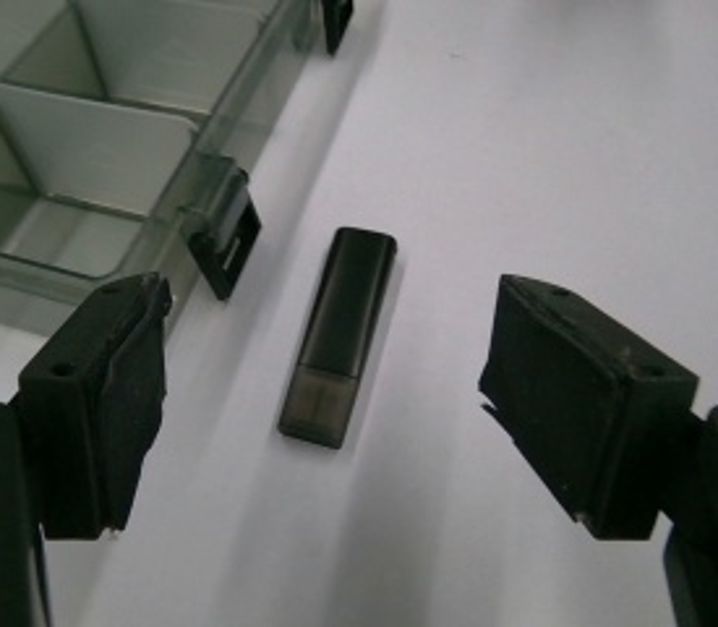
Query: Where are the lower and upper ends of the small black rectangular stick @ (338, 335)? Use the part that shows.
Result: (308, 441) and (367, 230)
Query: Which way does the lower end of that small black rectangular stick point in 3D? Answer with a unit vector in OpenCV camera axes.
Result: [-0.22, 0.83, -0.52]
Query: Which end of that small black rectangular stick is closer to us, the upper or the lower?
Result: lower
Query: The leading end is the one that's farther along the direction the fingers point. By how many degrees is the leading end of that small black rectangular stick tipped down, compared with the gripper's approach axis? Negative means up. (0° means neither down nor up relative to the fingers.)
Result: -42
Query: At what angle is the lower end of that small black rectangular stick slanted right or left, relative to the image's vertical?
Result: left by 16 degrees
